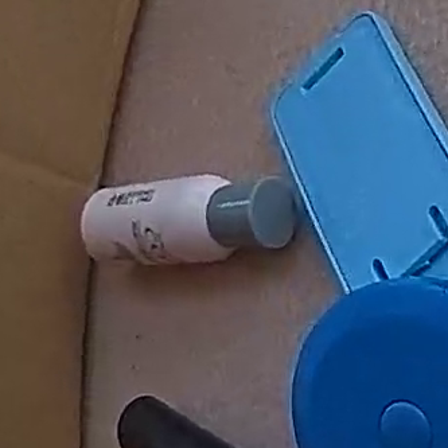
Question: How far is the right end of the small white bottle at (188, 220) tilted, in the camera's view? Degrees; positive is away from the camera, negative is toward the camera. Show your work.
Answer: Ends: right (297, 213); left (80, 228)
Axis, left to right (right, down, forward): [0.73, -0.04, -0.69]
Result: -47

